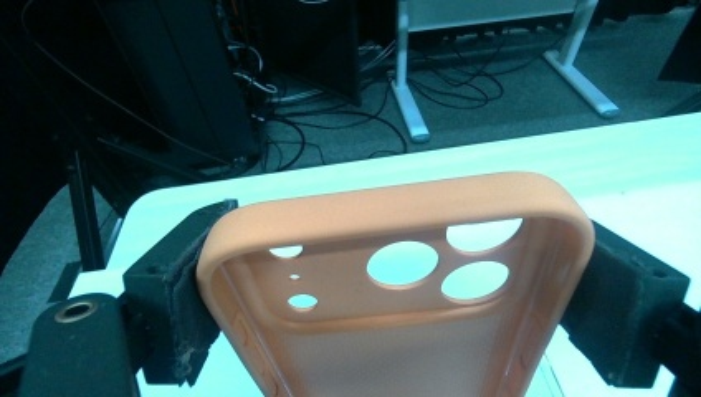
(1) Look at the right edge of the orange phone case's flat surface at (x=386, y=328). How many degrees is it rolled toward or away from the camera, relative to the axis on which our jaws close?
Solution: Away from the camera by 2°
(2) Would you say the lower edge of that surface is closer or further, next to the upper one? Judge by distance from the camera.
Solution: Further
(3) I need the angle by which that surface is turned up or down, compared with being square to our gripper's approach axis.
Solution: Down by 16°
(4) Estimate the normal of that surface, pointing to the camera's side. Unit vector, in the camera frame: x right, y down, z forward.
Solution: x=0.03, y=0.55, z=-0.84
